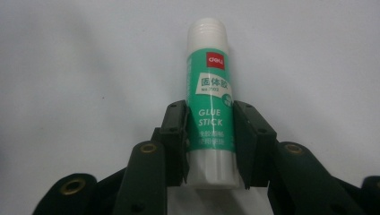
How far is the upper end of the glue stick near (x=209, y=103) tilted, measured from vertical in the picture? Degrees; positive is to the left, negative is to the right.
4
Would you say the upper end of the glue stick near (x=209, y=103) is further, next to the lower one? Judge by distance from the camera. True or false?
True
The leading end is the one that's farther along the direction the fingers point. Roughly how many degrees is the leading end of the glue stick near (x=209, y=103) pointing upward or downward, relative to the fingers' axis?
46° up
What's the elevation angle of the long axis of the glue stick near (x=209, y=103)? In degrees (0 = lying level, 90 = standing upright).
0°
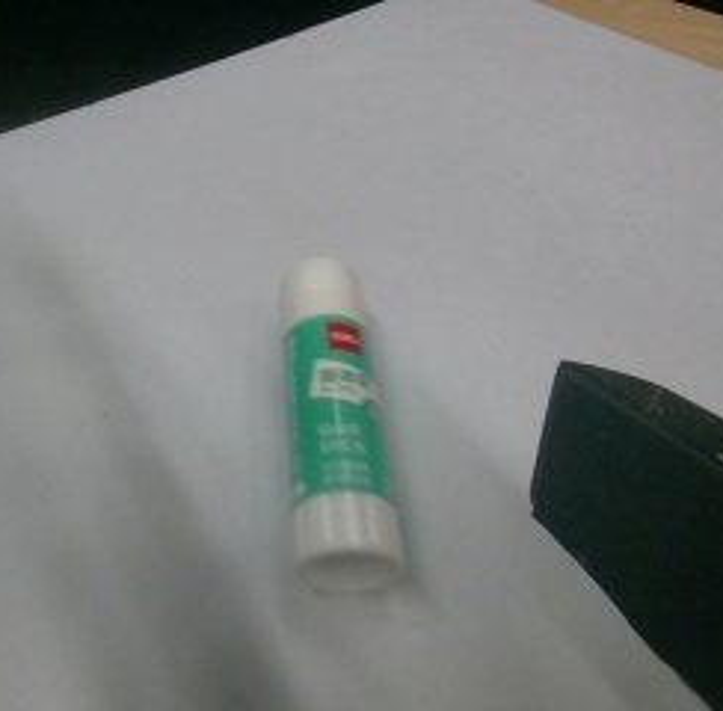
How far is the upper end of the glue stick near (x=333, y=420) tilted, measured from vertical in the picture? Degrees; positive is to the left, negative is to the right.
6
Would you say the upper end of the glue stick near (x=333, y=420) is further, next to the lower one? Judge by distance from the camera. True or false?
True
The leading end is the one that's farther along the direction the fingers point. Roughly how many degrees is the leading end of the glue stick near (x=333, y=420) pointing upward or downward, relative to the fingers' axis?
32° up
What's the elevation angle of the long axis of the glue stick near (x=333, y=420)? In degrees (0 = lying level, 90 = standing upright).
1°
